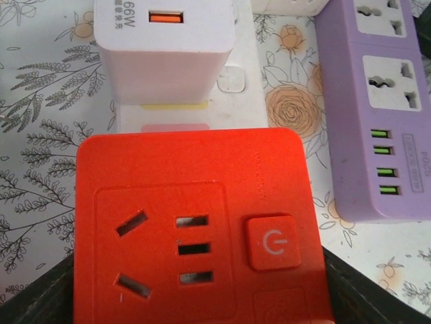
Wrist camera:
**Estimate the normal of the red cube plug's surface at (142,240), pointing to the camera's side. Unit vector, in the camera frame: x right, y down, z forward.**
(0.18, -0.20, -0.96)

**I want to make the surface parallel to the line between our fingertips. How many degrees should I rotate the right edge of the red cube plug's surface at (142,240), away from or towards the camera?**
Turn it towards the camera by 8°.

